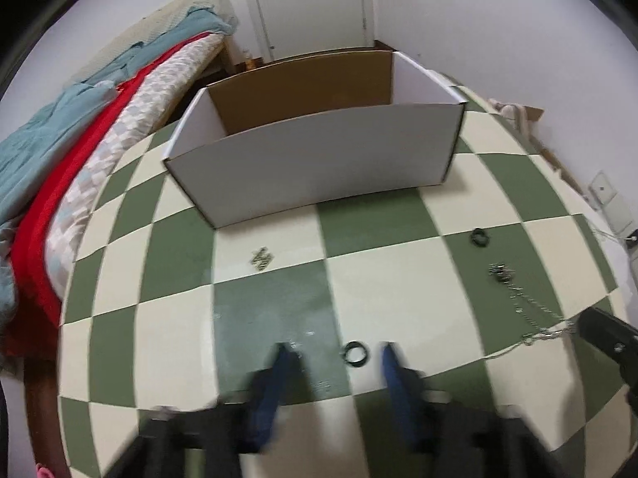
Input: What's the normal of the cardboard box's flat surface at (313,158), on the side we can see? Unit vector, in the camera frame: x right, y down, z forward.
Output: x=0.15, y=0.81, z=-0.56
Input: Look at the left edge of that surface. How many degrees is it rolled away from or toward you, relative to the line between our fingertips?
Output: 11° toward.
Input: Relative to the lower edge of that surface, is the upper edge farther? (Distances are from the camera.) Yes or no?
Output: No.
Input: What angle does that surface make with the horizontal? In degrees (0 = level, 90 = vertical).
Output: 90°.
